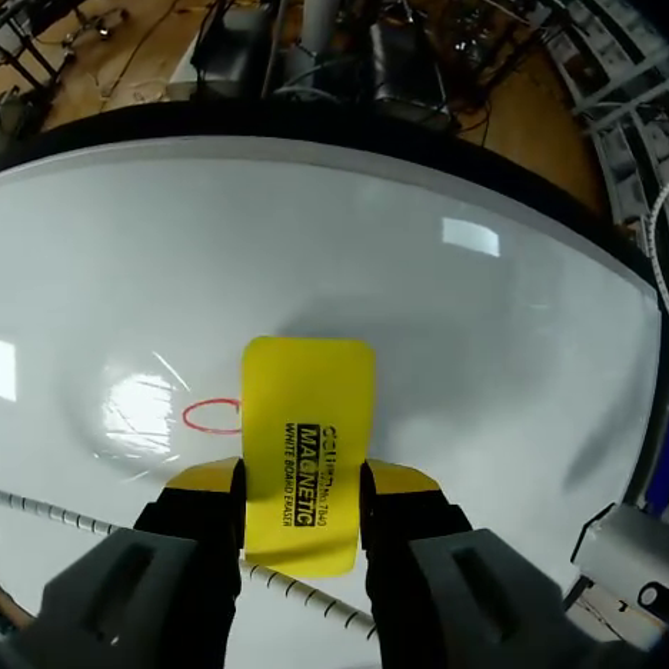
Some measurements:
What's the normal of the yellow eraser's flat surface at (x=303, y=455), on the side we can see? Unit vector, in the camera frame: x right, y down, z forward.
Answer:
[0.11, -0.04, -0.99]
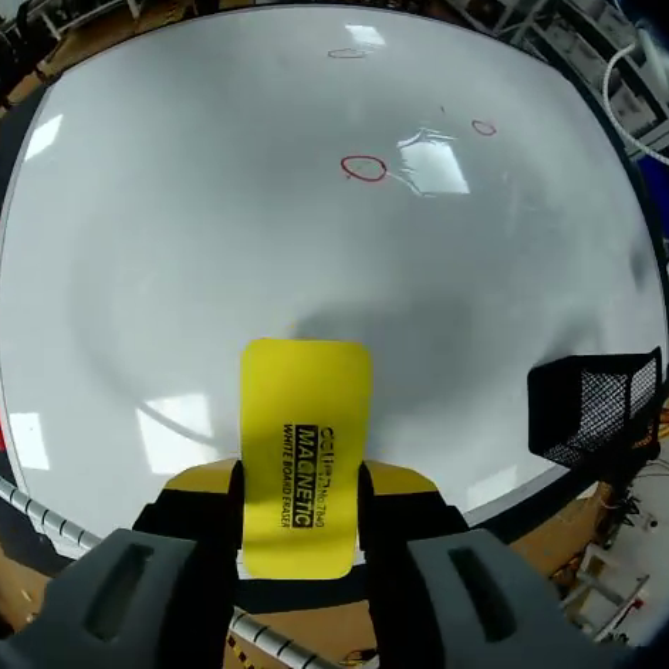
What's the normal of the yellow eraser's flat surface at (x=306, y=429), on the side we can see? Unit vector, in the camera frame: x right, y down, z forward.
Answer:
[0.08, -0.16, -0.98]
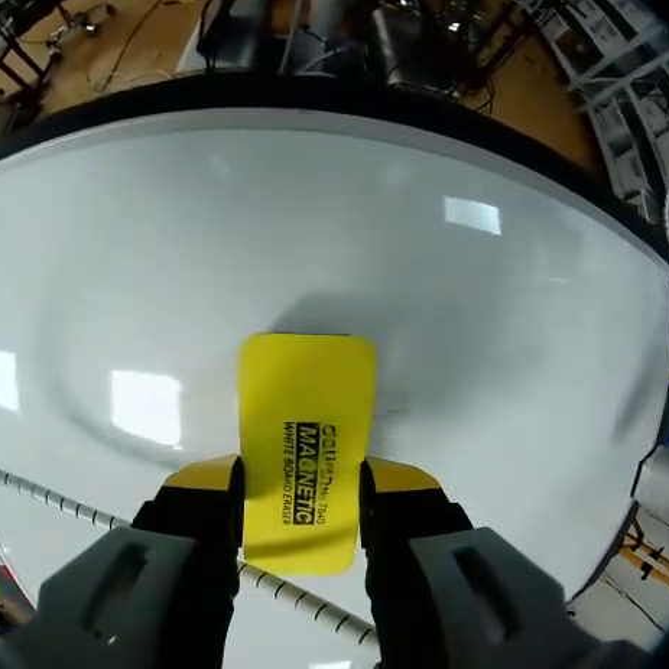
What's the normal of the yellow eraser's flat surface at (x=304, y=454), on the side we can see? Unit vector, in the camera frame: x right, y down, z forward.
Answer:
[0.13, 0.11, -0.99]
